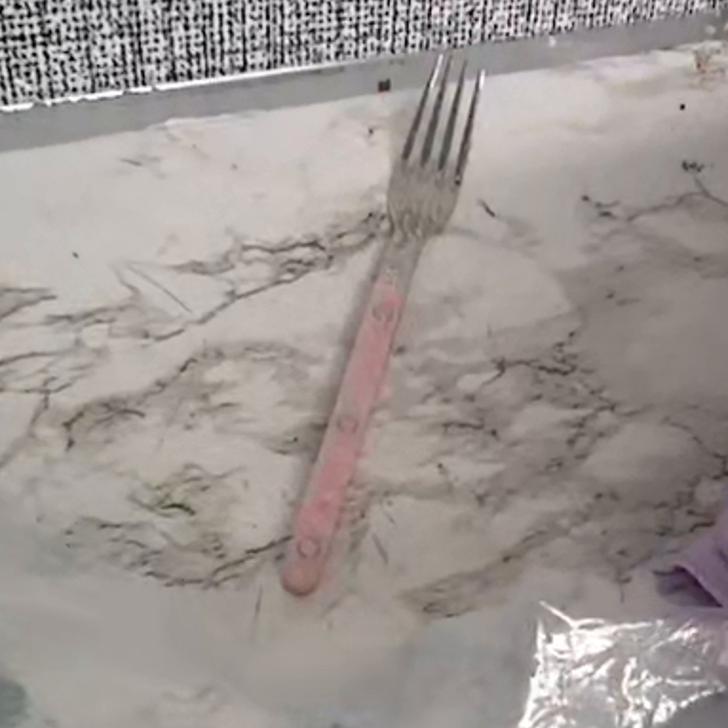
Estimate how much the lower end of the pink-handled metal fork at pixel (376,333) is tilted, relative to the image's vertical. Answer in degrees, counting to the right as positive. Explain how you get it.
Ends: lower (295,594); upper (461,60)
Result: -17

